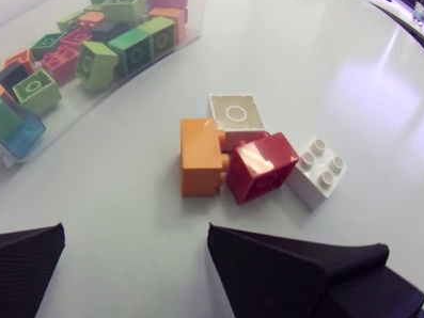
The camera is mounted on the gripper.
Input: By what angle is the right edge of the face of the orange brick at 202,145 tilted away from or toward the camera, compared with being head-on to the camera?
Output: Away from the camera by 7 degrees
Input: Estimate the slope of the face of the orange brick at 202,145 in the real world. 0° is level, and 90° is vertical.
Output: 2 degrees
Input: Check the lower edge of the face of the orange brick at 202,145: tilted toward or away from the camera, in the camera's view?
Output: Toward the camera
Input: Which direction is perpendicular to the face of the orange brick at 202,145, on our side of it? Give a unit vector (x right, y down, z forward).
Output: [0.14, -0.55, -0.82]
